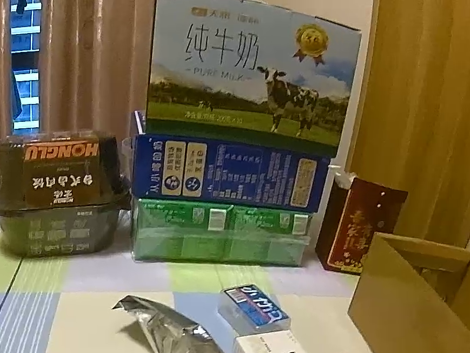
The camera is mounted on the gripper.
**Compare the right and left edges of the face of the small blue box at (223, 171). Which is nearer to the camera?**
the left edge

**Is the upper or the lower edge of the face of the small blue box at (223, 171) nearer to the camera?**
the upper edge

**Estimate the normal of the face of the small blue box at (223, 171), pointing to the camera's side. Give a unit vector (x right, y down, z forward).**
(0.25, 0.30, -0.92)

